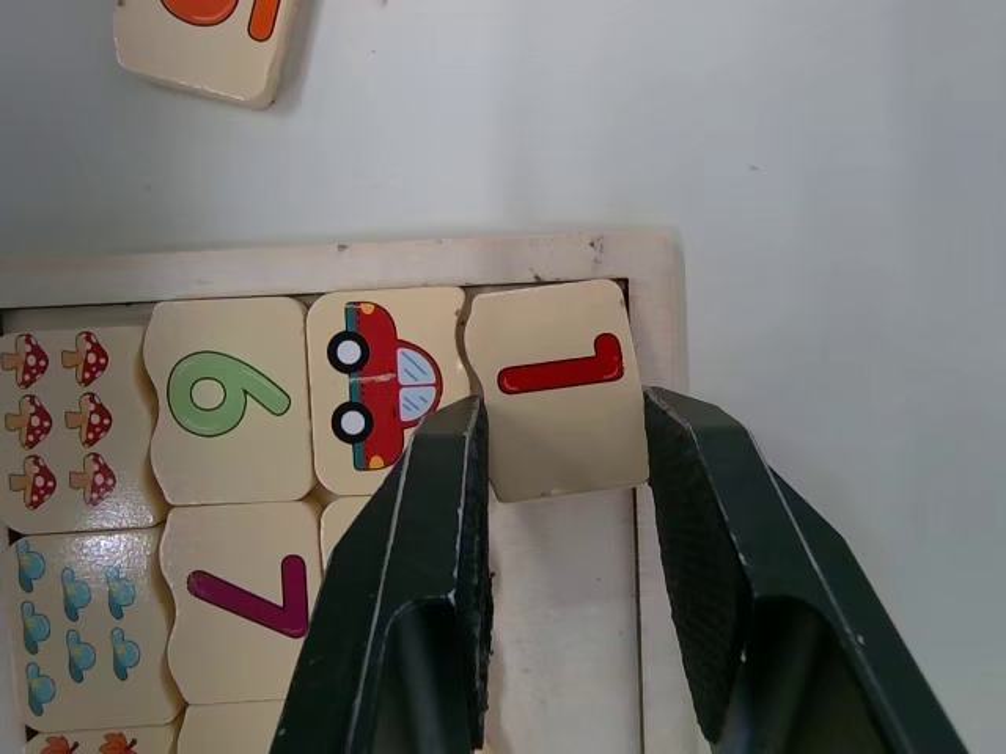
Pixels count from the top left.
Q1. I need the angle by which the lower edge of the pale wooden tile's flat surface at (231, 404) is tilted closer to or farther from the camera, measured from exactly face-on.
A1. farther by 5°

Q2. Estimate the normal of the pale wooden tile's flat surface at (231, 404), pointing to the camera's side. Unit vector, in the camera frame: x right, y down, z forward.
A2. [0.00, 0.03, -1.00]

